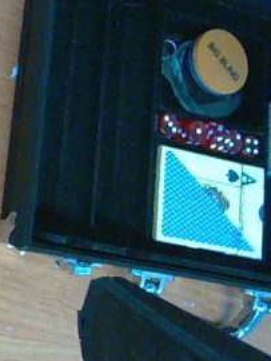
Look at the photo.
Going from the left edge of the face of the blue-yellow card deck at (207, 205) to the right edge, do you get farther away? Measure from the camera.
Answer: Yes
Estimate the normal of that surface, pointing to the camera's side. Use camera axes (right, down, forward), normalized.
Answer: (0.69, -0.04, -0.72)
